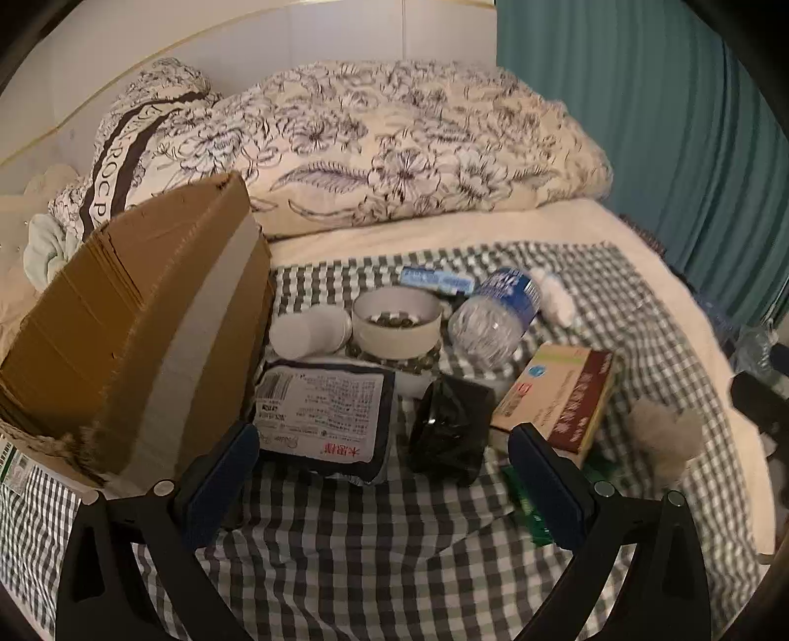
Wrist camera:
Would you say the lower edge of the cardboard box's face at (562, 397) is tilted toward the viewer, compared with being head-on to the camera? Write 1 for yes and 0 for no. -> 1
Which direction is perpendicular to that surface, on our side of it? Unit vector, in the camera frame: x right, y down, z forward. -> (-0.32, -0.85, -0.42)
